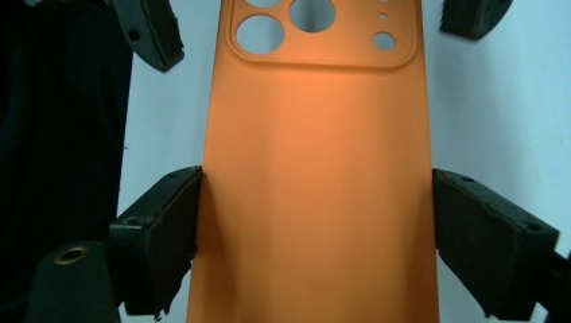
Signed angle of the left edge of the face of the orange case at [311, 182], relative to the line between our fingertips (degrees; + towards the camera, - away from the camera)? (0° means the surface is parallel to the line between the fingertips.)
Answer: -1
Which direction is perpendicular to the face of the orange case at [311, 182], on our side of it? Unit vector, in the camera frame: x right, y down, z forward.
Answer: x=-0.02, y=-0.19, z=-0.98
